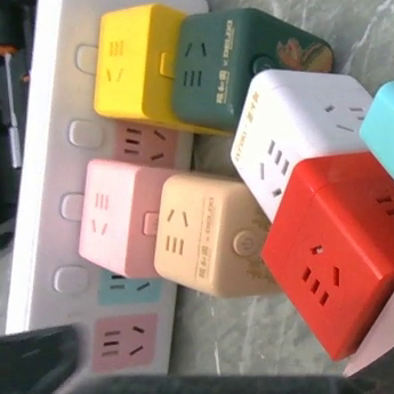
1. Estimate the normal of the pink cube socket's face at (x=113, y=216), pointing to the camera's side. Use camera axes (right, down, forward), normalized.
[-0.87, -0.07, -0.48]
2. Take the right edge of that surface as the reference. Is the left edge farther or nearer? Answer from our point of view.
farther
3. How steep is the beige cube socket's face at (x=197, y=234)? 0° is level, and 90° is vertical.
2 degrees
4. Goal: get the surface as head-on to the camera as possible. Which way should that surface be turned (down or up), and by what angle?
turn it 3 degrees down
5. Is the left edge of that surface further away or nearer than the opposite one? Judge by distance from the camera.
further away
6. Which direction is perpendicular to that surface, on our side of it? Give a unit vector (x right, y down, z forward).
[-0.86, -0.07, -0.51]
